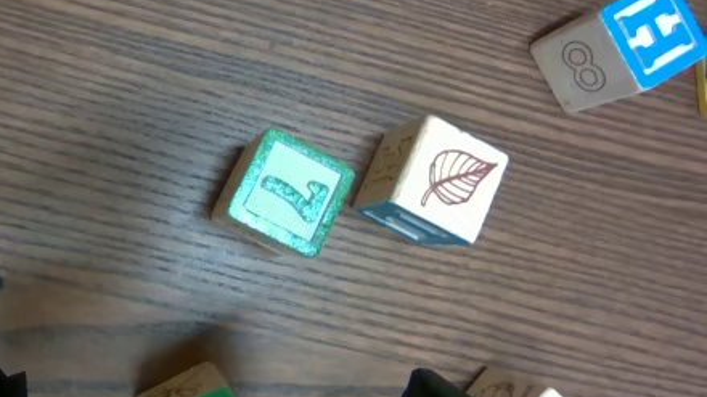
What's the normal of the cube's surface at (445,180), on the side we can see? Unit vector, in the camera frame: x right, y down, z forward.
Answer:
(0.37, -0.08, -0.92)
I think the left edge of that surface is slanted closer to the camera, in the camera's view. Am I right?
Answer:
yes
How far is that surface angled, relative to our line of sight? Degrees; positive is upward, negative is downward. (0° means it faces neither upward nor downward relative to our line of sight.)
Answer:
7
